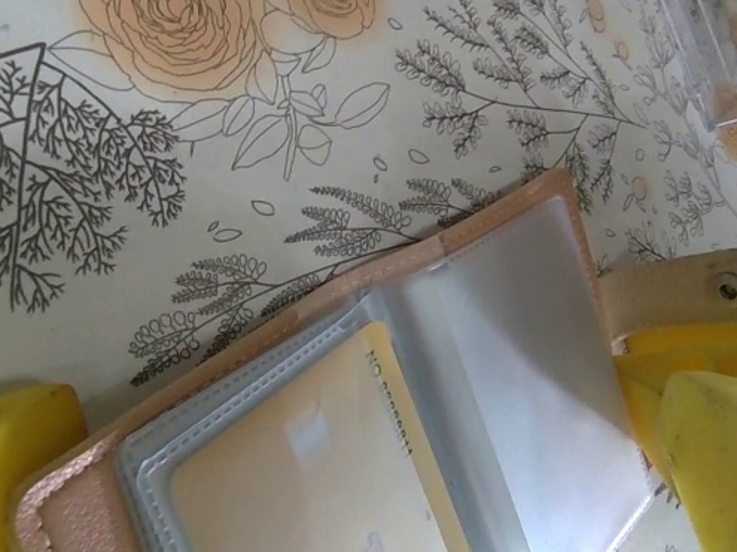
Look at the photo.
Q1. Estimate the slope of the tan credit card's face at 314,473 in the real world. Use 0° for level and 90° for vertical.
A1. 6°.

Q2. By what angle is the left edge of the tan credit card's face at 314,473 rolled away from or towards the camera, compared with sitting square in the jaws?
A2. Towards by 29°.

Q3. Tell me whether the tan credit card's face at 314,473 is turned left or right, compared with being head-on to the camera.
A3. Right.

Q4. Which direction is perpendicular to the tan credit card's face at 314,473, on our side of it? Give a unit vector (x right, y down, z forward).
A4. [0.49, -0.06, -0.87]

